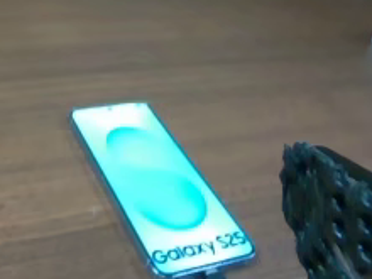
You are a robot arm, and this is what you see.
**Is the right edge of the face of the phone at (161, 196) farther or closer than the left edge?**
farther

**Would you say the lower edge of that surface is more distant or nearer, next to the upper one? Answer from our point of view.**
nearer

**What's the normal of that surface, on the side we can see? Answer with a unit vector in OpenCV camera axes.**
(0.24, -0.75, -0.62)

